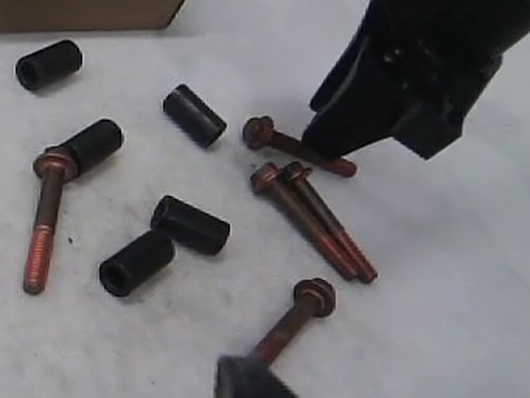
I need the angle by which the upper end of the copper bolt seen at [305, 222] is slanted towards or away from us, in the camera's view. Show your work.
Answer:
Ends: upper [257, 169]; lower [356, 276]
Axis, lower to upper (right, down, forward): [-0.66, -0.75, 0.11]
Result: 4° away.
